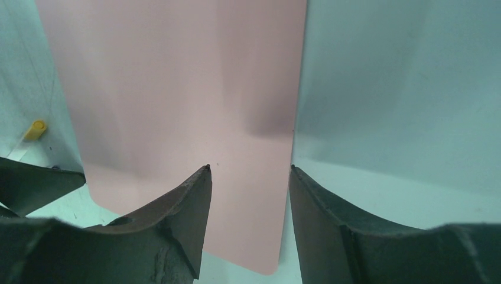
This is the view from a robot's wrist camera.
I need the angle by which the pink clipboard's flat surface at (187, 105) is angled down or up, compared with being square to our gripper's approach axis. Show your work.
Normal (right, down, forward): [-0.41, 0.39, -0.82]
Fingers: [0.00, -0.78, 0.63]
Result: 26° up.

